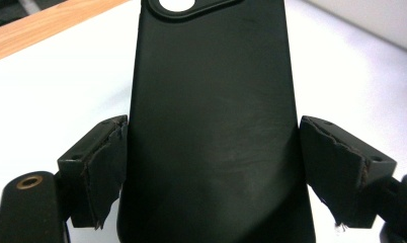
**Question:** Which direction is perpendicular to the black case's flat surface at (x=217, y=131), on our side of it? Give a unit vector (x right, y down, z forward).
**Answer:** (0.00, -0.28, -0.96)

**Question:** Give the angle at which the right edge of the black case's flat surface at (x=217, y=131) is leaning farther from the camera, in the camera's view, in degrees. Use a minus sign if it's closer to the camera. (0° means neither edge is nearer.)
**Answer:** 3

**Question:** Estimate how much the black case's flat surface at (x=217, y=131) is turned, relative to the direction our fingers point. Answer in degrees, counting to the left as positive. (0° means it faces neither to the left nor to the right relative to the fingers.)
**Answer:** 4

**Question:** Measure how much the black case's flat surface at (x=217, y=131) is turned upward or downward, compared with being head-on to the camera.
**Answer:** 14 degrees up

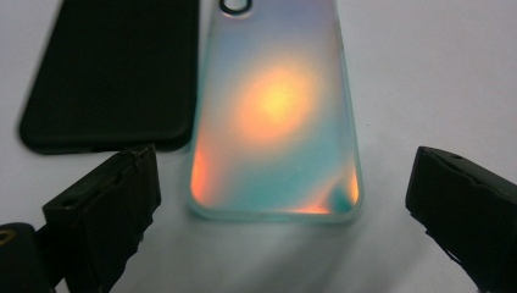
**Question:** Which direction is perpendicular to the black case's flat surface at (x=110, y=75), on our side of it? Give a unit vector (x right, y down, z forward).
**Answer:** (0.06, -0.40, -0.91)

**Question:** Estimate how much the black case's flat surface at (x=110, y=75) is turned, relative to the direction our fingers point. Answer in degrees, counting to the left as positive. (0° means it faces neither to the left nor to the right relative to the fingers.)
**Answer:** -5

